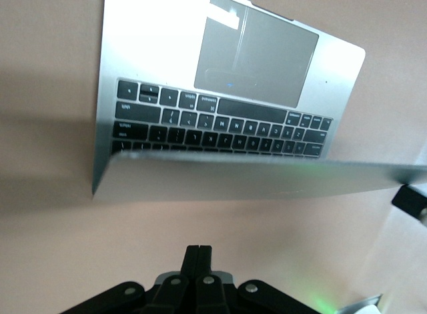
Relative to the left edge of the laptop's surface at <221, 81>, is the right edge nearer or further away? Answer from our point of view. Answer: Further away
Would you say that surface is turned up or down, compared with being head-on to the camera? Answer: Down
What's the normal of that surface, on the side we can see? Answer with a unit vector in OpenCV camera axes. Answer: (0.40, 0.38, -0.83)
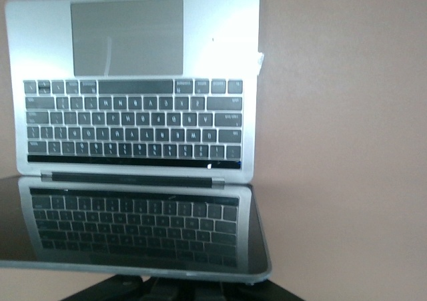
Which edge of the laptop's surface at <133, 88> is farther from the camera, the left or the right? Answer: Left
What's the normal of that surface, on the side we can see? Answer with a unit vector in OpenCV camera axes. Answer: (-0.12, 0.08, -0.99)
